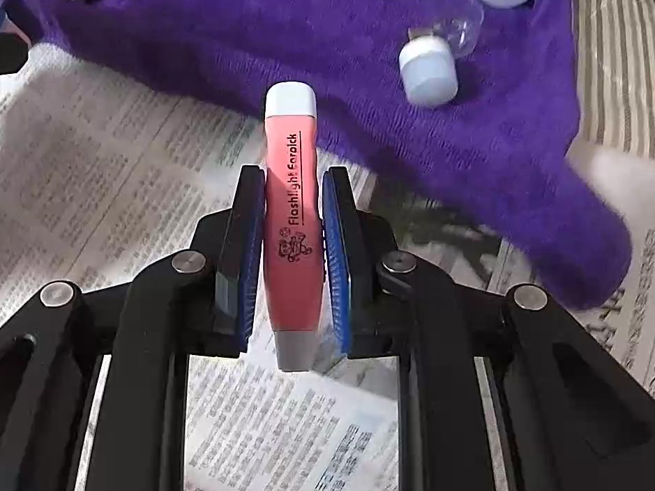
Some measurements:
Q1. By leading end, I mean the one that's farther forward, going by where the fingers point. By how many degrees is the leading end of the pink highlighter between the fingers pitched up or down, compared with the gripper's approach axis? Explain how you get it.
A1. Ends: upper (x=289, y=81); lower (x=295, y=371)
Axis, lower to upper (right, down, forward): [-0.04, -1.00, 0.07]
Fingers: [-0.07, -0.62, 0.79]
Result: Up by 48 deg.

